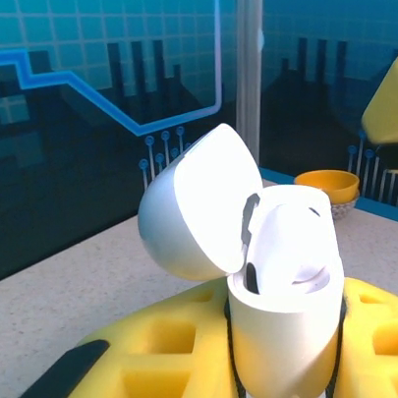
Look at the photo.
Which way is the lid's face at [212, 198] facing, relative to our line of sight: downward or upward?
Up.

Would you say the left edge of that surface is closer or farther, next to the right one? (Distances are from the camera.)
Closer.

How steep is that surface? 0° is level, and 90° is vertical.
55°.

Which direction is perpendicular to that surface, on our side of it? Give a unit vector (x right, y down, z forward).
x=0.77, y=-0.46, z=-0.44

